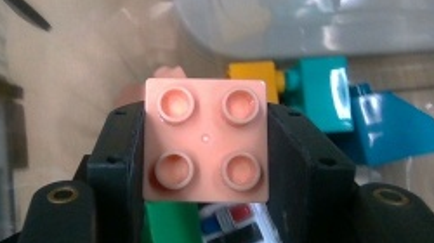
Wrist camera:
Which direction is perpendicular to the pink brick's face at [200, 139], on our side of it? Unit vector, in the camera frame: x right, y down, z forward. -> (0.11, -0.11, -0.99)
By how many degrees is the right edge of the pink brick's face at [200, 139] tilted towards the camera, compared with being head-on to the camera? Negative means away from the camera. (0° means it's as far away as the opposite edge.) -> -4
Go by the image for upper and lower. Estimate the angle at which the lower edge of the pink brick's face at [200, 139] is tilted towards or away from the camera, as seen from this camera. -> 4° towards the camera
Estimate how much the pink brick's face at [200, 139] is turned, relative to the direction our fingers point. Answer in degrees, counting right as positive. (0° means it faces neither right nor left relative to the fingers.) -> -2
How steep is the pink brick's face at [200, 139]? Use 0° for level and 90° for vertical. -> 4°
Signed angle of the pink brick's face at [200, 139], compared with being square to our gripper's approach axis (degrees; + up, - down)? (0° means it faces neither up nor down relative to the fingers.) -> 25
